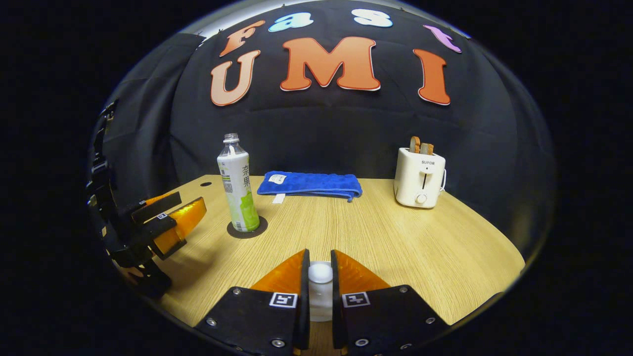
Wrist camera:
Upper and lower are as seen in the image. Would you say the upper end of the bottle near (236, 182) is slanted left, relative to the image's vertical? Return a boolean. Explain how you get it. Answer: Ends: upper (231, 133); lower (248, 231)
Result: true
